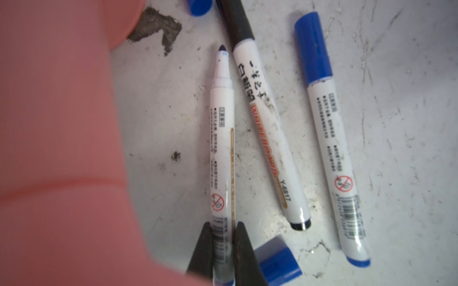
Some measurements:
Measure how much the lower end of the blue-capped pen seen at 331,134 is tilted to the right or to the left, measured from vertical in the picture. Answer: 12 degrees to the right
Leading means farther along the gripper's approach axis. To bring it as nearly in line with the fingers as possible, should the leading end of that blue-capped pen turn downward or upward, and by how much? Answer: turn it 65 degrees downward
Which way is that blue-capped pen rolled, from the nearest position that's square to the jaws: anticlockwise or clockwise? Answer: anticlockwise
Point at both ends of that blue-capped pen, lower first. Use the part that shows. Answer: 359,267 and 305,14
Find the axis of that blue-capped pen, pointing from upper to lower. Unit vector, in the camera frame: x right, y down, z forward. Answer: [0.24, 0.97, 0.05]
